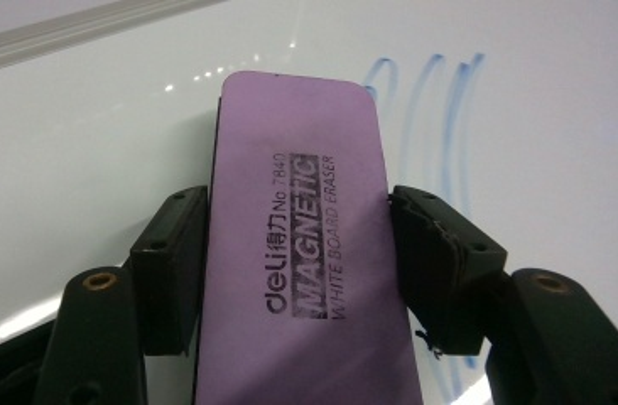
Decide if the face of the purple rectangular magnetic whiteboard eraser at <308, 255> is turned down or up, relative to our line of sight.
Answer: up
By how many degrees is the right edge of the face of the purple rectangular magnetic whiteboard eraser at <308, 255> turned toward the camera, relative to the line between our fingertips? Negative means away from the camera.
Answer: -7
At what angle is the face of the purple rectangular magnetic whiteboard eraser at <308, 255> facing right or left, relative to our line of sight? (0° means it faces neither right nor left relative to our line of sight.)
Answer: 14 deg right
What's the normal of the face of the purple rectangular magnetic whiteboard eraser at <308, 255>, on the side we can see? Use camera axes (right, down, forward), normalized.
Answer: (0.22, -0.43, -0.88)
